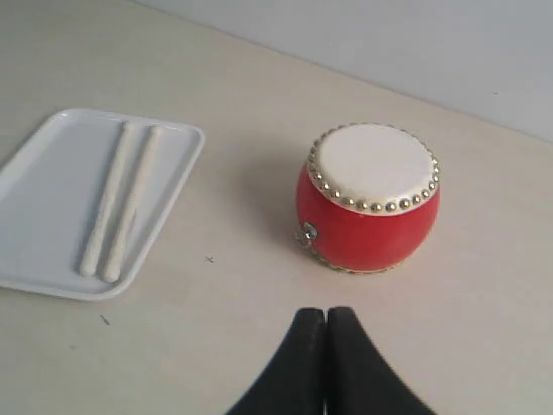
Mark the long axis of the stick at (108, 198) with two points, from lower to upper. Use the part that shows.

(85, 276) and (129, 123)

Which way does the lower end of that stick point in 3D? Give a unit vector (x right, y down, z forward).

(0.01, 0.75, -0.66)

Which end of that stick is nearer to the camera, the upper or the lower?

The lower end

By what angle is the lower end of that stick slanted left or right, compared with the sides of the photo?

Left by 16 deg

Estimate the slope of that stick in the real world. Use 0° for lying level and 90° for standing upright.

1 deg

